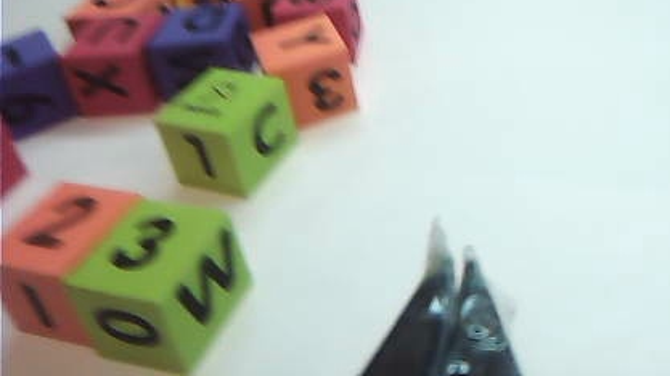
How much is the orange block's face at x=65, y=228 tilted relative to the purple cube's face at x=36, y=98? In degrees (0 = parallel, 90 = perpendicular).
88°
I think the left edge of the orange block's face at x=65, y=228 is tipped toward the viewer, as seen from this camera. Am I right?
no
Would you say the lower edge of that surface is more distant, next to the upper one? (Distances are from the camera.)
no
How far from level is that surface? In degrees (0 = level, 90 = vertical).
1°
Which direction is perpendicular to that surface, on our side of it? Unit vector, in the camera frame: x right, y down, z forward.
(-0.22, -0.71, -0.67)
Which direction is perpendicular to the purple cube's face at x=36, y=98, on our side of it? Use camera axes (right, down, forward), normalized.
(0.50, 0.54, -0.68)
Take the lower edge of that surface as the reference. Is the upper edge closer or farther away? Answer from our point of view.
closer
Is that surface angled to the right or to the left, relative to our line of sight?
right
